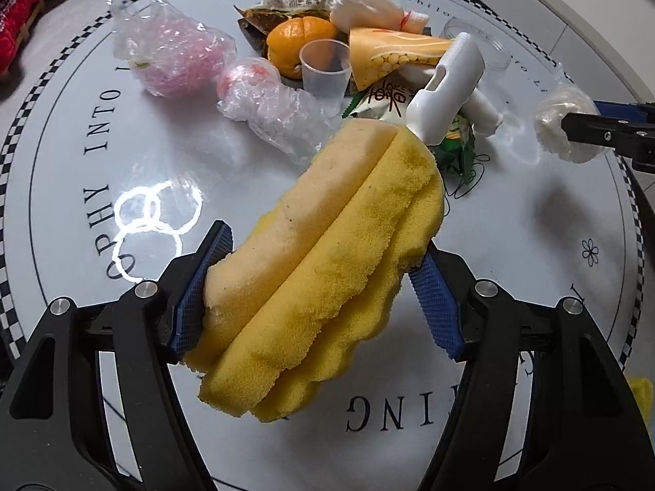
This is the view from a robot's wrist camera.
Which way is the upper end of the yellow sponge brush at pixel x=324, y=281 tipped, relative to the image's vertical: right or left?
Right.
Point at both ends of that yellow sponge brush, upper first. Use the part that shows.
x=424, y=140 and x=213, y=408
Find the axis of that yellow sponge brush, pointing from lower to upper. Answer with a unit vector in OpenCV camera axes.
[0.60, -0.78, 0.15]
